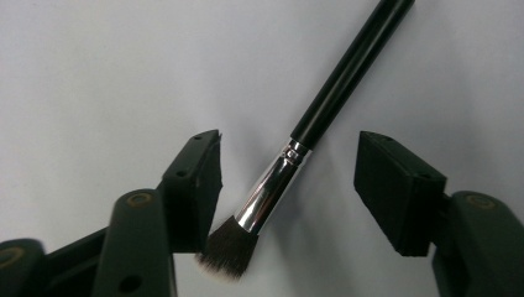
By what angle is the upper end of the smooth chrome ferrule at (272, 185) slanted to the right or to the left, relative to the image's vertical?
36° to the right
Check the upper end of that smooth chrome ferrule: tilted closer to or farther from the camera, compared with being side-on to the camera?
closer to the camera
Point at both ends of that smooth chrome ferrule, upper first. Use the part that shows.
(301, 145) and (242, 227)
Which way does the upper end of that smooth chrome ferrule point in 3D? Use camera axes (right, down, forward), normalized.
(0.56, -0.81, -0.18)
